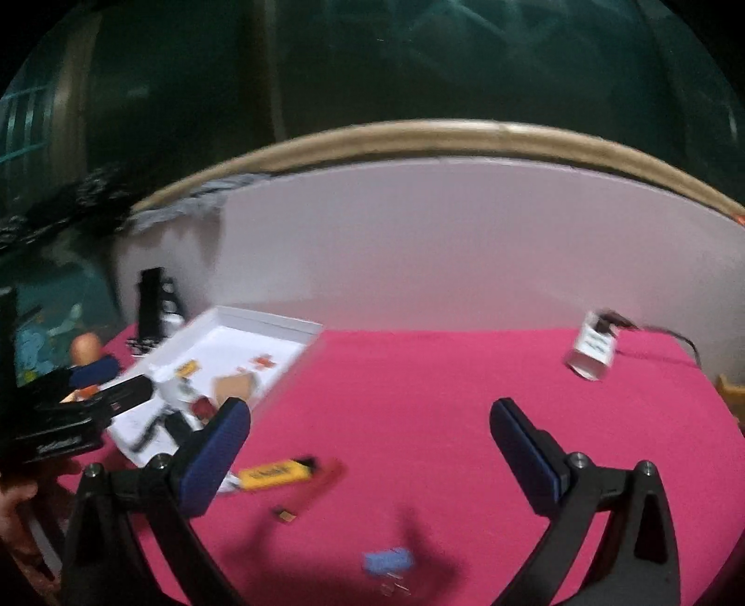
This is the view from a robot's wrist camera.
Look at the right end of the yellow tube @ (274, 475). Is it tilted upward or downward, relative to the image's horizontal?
Upward.
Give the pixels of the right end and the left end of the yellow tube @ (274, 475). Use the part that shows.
(311, 467) and (237, 481)
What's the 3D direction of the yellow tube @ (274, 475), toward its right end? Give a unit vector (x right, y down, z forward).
x=0.95, y=-0.23, z=0.21
